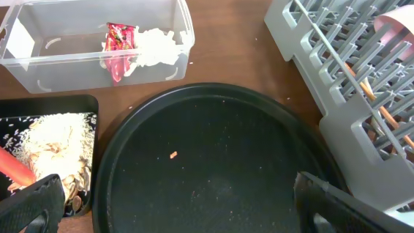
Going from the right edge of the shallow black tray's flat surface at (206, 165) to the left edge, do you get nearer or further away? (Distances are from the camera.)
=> nearer
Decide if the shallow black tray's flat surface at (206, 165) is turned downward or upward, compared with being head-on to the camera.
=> up
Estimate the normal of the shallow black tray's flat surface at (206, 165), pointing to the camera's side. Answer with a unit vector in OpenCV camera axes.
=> [0.14, -0.51, -0.85]
